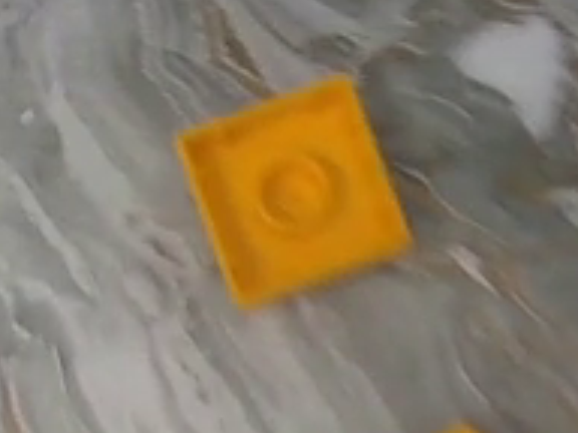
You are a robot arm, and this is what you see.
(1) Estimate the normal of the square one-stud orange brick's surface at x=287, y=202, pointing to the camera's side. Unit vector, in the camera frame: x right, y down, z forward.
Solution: [-0.01, -0.26, -0.97]
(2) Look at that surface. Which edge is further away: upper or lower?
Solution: upper
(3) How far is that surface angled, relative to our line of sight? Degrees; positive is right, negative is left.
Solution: -1
